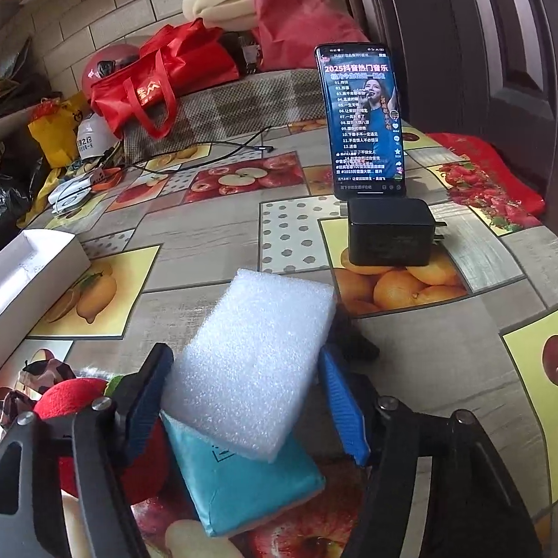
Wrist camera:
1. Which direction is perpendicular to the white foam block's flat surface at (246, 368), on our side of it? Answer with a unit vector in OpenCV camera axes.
(-0.01, -0.72, -0.70)
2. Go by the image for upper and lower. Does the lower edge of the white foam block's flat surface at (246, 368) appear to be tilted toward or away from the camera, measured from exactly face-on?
toward the camera
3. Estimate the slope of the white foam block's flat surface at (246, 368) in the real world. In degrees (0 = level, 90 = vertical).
8°
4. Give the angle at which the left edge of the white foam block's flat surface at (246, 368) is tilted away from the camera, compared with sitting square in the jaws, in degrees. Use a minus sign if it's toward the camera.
6
